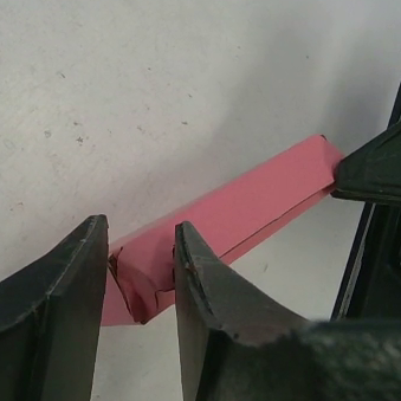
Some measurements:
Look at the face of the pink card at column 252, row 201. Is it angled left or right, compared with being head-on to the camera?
right
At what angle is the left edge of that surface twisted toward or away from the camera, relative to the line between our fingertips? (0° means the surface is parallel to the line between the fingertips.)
toward by 15°
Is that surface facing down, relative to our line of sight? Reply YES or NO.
NO
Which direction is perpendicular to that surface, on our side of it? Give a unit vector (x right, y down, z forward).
x=0.32, y=-0.57, z=-0.76
